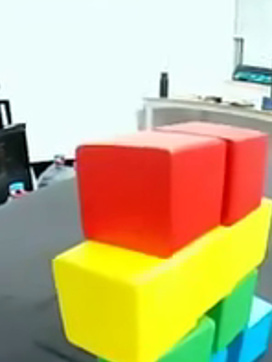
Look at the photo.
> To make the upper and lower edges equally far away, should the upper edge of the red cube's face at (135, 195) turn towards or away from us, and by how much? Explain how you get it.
Normal (right, down, forward): [-0.51, 0.14, -0.85]
Result: turn it 11° away from us
